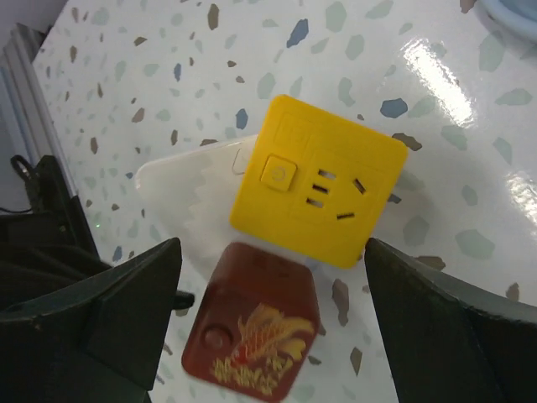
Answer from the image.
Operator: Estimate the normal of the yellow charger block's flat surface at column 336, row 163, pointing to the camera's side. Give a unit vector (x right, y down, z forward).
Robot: (-0.13, 0.21, -0.97)
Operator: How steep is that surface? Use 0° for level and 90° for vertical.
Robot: 26 deg.
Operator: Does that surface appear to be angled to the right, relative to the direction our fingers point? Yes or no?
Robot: No.
